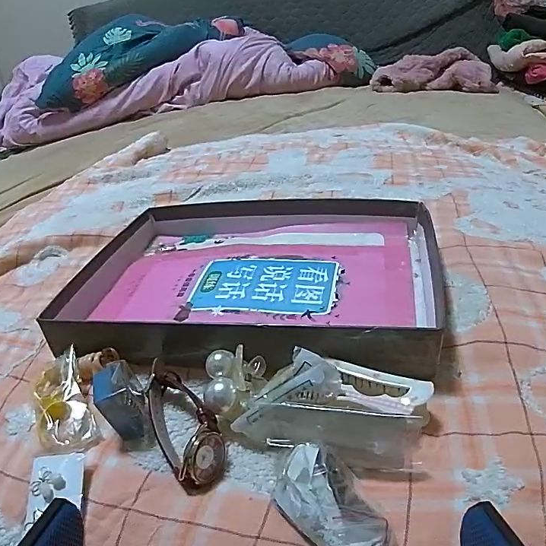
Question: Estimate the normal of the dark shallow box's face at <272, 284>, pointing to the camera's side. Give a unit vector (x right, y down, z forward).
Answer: [-0.10, -0.87, -0.49]

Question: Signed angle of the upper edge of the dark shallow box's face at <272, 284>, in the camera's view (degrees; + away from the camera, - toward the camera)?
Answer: 59

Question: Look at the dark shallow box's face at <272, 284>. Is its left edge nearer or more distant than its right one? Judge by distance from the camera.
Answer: more distant

